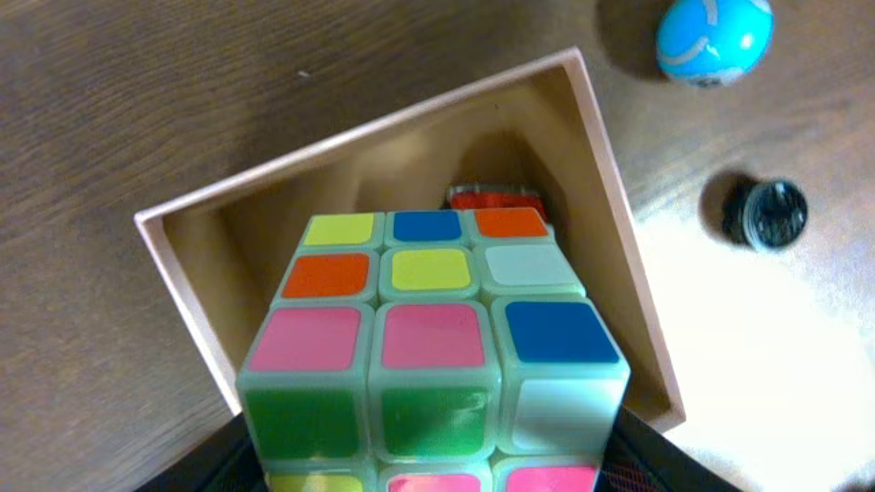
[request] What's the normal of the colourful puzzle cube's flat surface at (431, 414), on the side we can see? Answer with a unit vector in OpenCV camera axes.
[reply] x=0.02, y=0.46, z=-0.89
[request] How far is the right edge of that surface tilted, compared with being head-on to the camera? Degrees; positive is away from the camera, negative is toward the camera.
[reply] 1
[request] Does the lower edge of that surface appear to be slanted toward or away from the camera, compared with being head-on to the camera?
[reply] Away from the camera
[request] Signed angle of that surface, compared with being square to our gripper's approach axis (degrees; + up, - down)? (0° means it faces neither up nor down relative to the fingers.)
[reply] -1
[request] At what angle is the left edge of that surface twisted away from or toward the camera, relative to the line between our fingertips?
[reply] 2 deg toward the camera
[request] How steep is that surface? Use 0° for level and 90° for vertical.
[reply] 22 deg
